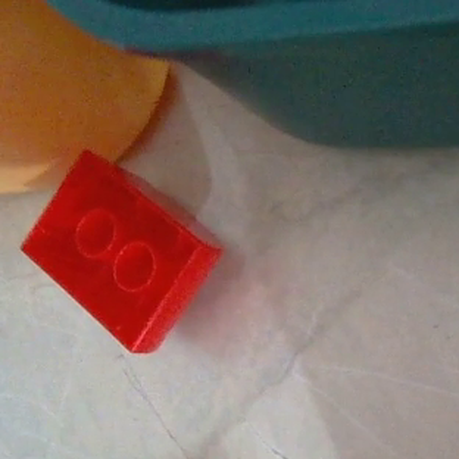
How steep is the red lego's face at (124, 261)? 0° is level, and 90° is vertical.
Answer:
1°.
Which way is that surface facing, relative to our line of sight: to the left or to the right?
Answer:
Left.
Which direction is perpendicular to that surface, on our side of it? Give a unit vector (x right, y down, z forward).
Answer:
[-0.57, -0.28, -0.78]
